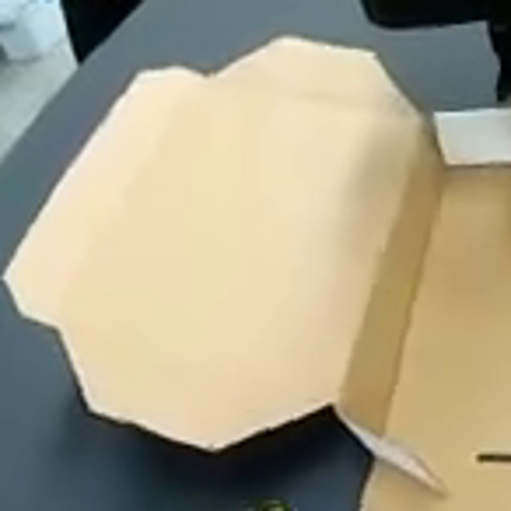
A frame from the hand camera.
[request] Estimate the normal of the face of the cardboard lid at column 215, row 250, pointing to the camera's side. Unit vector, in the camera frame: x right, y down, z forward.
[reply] (-0.09, -0.63, -0.77)
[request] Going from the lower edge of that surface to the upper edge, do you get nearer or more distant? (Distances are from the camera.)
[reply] more distant
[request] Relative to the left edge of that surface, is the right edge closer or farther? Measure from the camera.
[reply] closer
